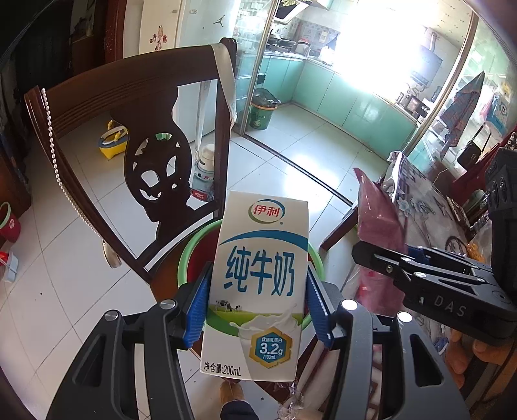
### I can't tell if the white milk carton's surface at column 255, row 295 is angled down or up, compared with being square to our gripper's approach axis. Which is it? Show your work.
Normal (right, down, forward): (0.05, -0.44, -0.90)
Fingers: (-0.01, -0.23, 0.97)
Result: up

